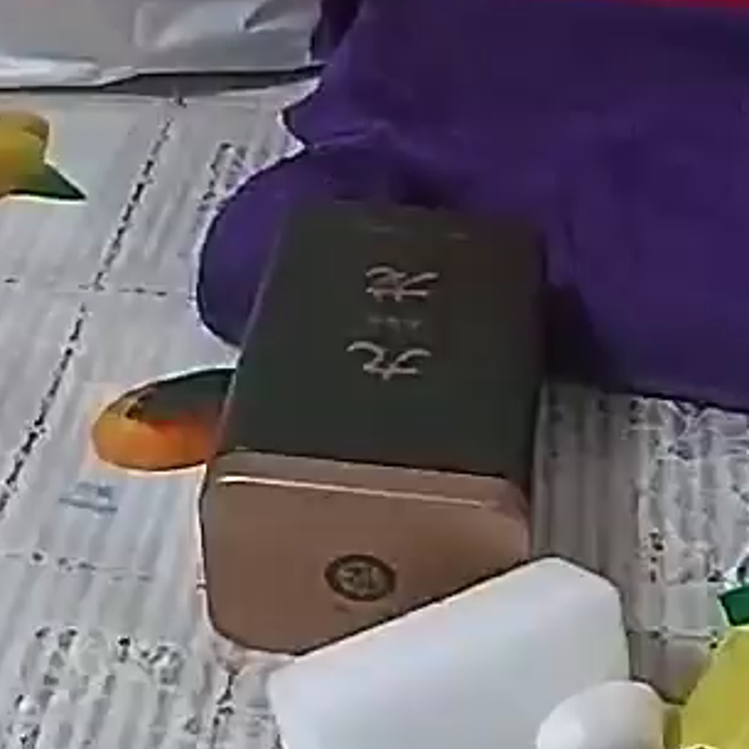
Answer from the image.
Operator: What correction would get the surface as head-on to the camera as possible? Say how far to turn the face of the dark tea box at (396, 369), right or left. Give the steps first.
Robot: Normal (right, down, forward): x=0.02, y=-0.75, z=-0.66
Result: Turn it 2 deg left
